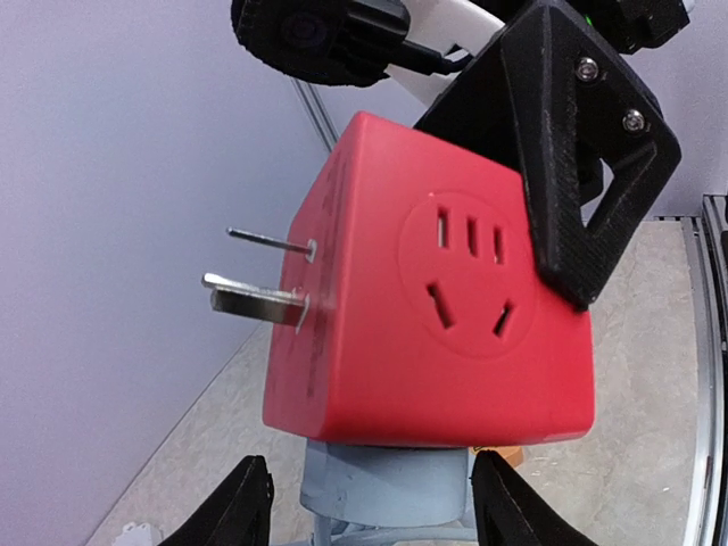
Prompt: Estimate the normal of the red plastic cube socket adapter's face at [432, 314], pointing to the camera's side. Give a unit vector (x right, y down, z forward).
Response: [0.29, -0.25, -0.92]

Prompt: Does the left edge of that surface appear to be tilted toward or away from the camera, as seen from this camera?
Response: toward

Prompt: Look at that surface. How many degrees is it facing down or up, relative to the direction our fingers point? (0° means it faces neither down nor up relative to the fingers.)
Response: 41° up

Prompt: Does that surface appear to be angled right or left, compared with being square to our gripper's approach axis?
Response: right

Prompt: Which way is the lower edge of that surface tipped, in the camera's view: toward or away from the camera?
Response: toward

